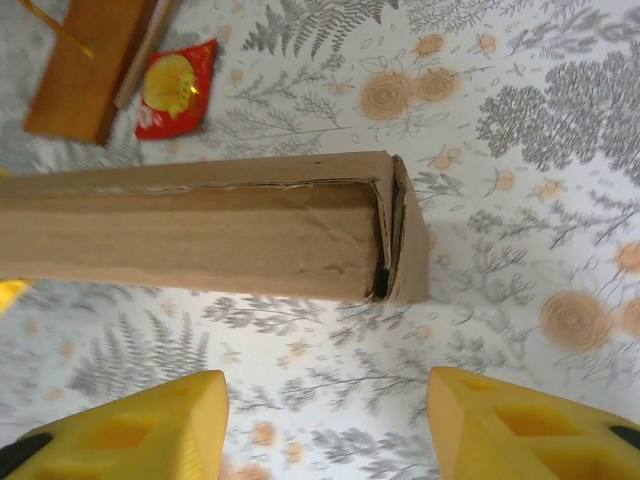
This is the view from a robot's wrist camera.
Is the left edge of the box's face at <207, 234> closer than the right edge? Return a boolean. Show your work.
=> Normal (right, down, forward): (-0.37, 0.09, -0.92)
Result: False
